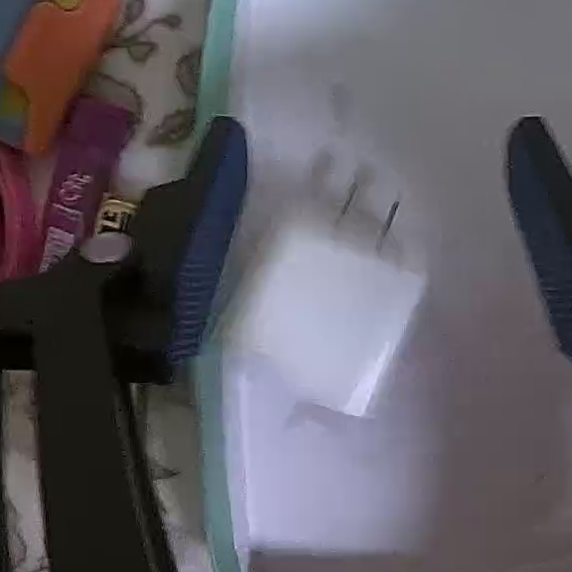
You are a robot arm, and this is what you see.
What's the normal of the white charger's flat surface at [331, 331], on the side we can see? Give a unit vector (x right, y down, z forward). x=-0.07, y=0.06, z=-1.00
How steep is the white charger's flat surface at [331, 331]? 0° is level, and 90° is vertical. 2°
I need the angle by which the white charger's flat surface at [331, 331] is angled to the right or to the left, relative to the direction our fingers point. 4° right
